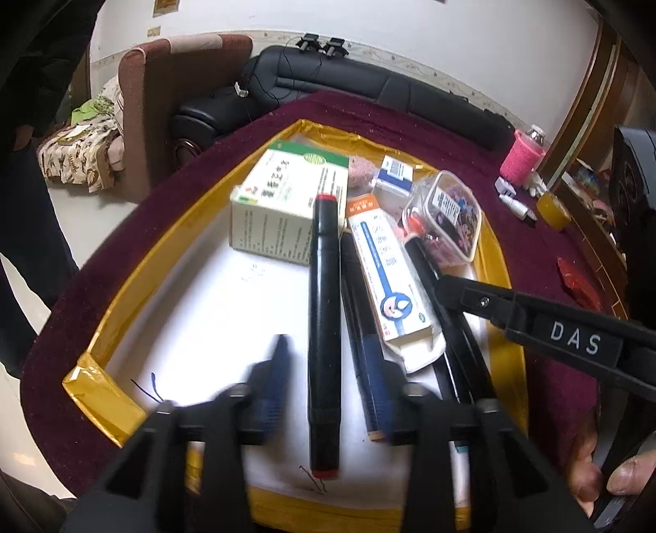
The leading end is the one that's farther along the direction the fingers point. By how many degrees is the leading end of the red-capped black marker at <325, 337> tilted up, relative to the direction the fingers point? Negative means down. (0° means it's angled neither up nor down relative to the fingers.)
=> 56
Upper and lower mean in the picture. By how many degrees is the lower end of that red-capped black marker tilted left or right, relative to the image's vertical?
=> 0 degrees.
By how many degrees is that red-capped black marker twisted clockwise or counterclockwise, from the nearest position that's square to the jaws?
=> 0 degrees.
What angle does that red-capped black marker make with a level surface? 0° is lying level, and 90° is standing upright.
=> 18 degrees.
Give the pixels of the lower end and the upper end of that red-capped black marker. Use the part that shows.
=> <325, 478> and <325, 194>
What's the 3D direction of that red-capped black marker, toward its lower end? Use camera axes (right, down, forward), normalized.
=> [0.00, 0.93, -0.36]
